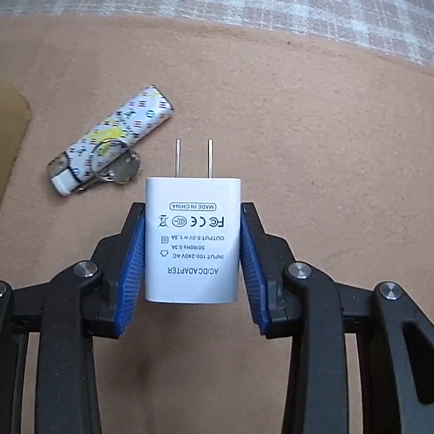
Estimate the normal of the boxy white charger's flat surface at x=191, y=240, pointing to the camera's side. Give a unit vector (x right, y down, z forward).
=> x=0.04, y=-0.01, z=-1.00
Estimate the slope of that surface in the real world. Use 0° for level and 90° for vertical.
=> 5°
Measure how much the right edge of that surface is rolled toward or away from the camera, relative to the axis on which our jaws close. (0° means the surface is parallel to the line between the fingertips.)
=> toward by 2°
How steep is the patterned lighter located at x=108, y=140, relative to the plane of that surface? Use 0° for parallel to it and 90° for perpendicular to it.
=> 0°
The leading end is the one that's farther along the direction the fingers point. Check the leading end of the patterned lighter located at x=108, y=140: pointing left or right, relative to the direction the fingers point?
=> right
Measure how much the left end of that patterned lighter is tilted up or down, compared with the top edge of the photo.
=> down by 38°
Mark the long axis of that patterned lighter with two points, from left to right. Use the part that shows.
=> x=52, y=185 and x=165, y=97
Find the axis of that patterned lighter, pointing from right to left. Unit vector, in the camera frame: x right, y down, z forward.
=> x=-0.78, y=0.63, z=-0.03
